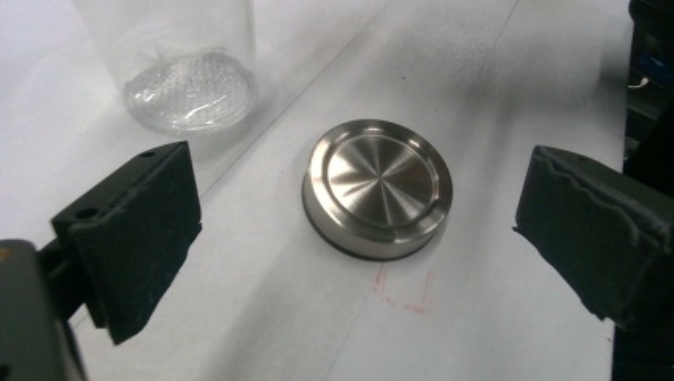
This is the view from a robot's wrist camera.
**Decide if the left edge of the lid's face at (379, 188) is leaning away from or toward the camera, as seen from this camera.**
Toward.

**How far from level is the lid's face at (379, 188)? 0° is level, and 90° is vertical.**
2°.

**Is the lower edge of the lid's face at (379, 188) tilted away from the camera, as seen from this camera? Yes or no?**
No.

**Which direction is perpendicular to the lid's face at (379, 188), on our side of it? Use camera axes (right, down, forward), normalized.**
(0.15, -0.48, -0.86)

